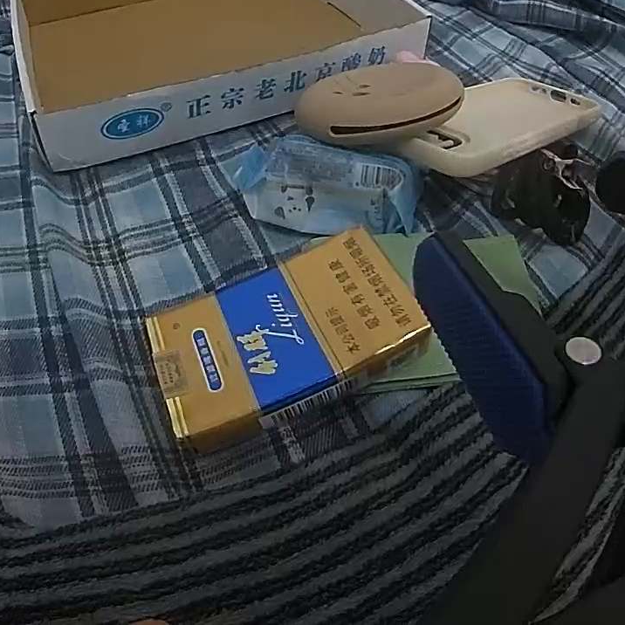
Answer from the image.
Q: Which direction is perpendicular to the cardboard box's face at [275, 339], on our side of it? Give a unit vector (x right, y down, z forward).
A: x=-0.15, y=-0.53, z=-0.84
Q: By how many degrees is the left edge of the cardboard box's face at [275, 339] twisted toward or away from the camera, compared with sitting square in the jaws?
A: 18° away
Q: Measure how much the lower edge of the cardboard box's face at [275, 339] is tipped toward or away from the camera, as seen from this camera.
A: 30° toward
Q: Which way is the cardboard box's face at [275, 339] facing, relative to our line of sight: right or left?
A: Left
